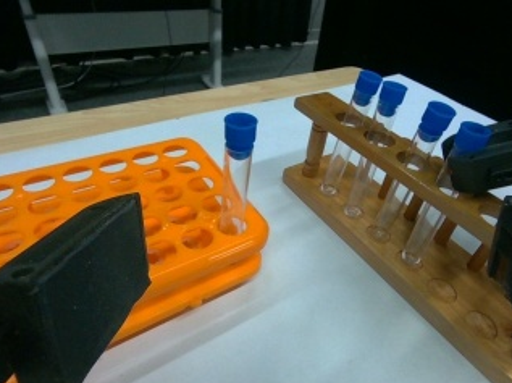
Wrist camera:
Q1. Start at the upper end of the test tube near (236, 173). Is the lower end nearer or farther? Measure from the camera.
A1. Farther

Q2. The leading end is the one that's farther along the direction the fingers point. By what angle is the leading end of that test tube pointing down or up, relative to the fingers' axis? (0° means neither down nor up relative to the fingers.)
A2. 66° down

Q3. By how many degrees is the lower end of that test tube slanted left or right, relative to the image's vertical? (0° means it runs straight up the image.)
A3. 5° left

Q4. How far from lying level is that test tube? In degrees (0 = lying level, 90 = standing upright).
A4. 88°

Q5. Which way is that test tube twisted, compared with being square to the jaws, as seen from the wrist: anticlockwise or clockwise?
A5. Clockwise

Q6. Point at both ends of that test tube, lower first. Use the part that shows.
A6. (231, 234) and (242, 112)

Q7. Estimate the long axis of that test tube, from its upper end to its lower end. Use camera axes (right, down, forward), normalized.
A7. x=-0.10, y=0.74, z=0.66

